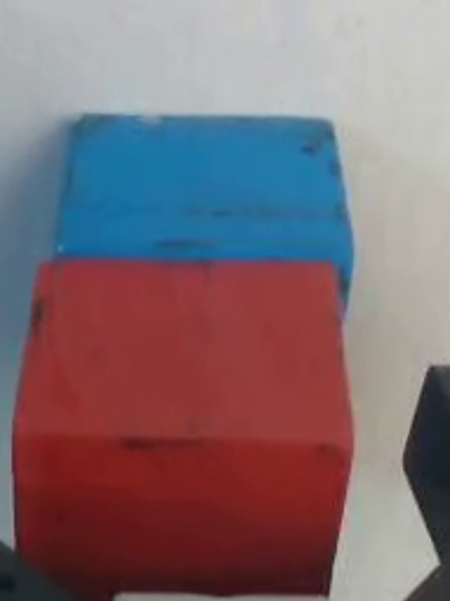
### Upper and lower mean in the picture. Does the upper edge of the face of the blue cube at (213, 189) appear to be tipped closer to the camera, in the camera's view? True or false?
False.

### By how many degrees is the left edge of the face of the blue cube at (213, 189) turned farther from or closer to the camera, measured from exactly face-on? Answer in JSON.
{"direction": "closer", "degrees": 7}

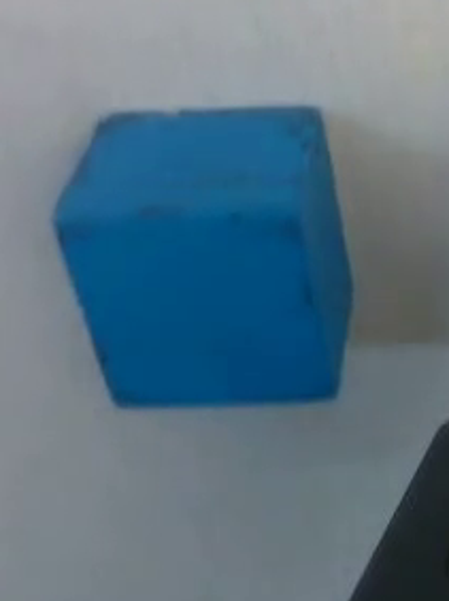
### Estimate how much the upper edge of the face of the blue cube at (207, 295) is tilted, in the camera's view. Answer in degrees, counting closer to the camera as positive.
32

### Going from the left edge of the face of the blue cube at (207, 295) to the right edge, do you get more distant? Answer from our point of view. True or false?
False.

